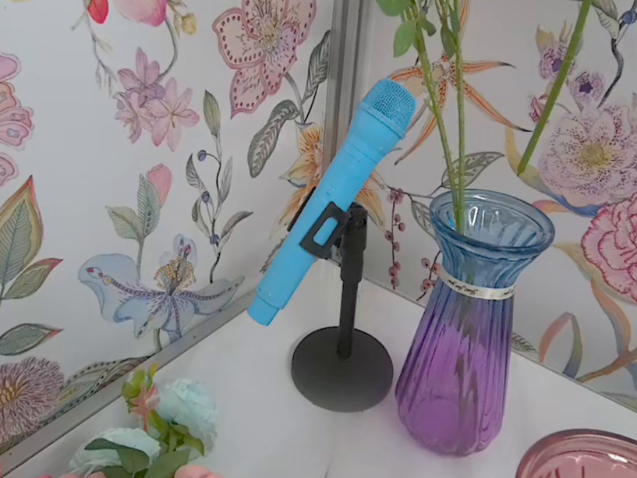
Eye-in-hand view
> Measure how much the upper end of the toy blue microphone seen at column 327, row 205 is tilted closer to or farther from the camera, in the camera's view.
6 deg closer
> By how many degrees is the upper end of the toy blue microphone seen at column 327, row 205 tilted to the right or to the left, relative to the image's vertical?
32 deg right
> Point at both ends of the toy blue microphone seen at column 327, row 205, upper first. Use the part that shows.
column 401, row 86 and column 256, row 321
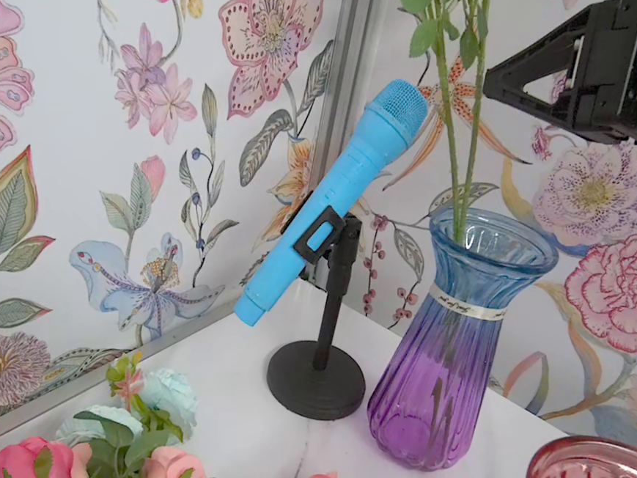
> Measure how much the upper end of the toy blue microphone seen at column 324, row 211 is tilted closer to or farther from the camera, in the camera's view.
0 deg
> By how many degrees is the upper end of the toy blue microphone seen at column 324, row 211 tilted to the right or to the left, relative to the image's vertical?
36 deg right
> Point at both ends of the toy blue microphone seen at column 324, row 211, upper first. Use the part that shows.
column 415, row 87 and column 243, row 321
